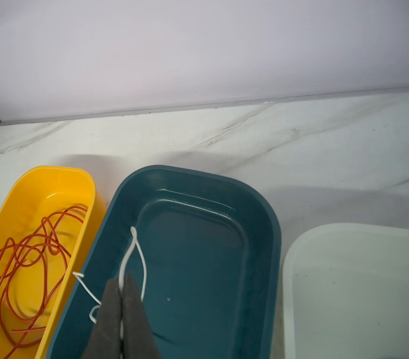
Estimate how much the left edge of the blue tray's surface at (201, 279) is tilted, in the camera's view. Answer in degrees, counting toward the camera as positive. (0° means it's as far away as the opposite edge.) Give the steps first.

Normal (right, down, forward): (-0.04, -0.47, -0.88)
Result: -3

